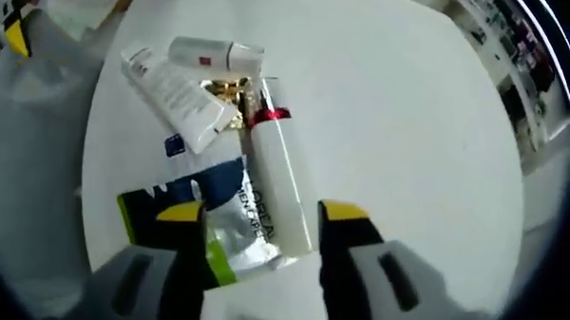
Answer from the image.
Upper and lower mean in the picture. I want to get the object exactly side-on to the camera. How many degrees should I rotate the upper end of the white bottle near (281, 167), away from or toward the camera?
turn it toward the camera by 7°
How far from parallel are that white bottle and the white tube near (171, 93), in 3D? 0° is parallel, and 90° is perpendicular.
38°
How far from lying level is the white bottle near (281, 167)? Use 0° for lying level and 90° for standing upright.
4°
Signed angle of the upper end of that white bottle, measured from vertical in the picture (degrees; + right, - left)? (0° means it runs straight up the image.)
-15
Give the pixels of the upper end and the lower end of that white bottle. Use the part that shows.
(257, 79) and (303, 255)
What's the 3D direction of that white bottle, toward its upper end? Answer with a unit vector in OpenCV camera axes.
(-0.26, -0.96, 0.13)
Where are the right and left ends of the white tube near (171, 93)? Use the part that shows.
(218, 136) and (126, 48)
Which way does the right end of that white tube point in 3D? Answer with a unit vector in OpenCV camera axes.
(0.78, 0.62, 0.08)
